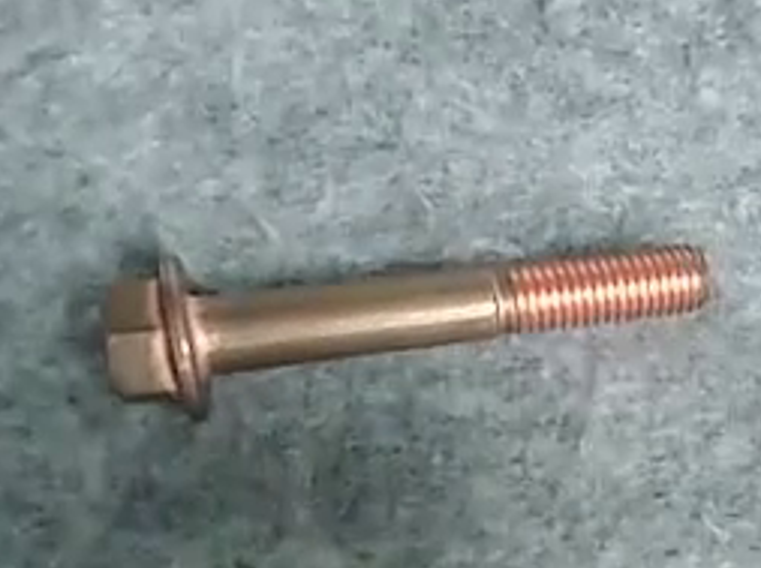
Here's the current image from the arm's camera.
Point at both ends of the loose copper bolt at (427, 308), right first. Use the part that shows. (710, 271) and (103, 351)
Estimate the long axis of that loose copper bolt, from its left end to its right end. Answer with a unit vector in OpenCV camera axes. (0.99, -0.15, 0.02)
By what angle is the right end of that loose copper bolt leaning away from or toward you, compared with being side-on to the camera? Away by 3°.
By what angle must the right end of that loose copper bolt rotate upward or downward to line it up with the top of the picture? Turn it down by 7°.
